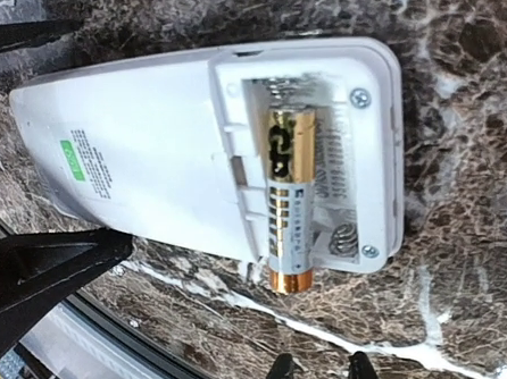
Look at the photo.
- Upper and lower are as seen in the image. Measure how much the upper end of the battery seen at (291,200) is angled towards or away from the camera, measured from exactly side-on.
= 21 deg towards.
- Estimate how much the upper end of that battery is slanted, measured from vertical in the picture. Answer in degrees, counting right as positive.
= 1
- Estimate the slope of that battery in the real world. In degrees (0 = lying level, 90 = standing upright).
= 15 deg.
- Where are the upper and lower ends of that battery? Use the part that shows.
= (293,106) and (289,293)
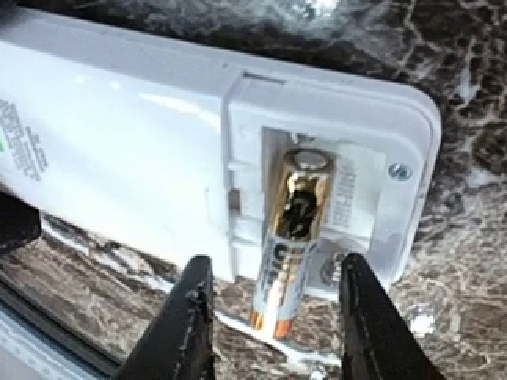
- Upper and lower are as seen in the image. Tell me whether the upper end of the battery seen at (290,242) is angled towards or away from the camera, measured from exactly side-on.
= Towards.
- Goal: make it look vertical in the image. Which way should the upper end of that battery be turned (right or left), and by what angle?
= Turn it 14 deg left.
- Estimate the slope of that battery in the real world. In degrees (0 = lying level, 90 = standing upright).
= 16 deg.
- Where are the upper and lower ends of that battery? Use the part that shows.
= (312,149) and (267,336)
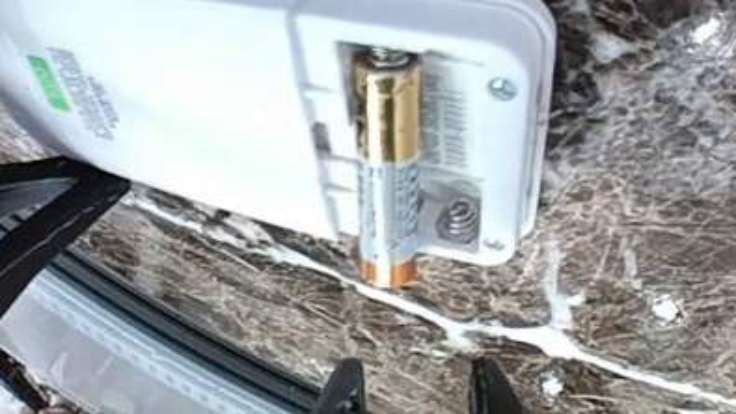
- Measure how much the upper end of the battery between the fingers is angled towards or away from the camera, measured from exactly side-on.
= 42 deg towards.
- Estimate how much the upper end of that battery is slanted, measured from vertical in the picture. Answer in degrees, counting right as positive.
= 0
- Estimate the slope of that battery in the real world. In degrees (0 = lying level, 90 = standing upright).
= 8 deg.
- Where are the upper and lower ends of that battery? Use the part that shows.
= (389,49) and (387,286)
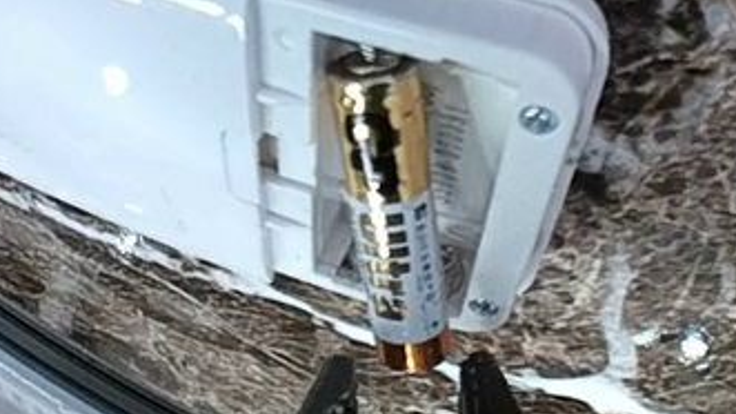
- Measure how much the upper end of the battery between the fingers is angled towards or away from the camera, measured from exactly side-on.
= 39 deg towards.
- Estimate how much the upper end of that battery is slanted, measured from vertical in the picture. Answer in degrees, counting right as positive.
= -7
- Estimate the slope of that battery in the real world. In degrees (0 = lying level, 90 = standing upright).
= 11 deg.
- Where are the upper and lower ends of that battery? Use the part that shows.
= (374,47) and (412,372)
